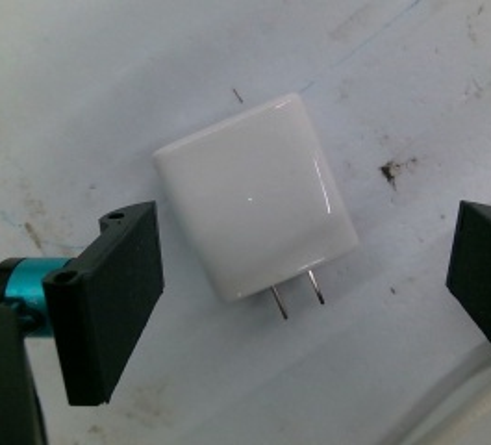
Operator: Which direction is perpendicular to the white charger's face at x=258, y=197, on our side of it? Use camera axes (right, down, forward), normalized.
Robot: (-0.04, 0.13, -0.99)
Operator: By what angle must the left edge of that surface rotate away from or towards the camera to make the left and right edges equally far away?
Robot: 0°.
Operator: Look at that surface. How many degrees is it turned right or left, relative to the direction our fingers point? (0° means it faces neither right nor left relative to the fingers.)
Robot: Right by 1°.
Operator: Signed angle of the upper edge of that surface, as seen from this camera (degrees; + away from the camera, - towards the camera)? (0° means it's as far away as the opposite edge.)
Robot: -4
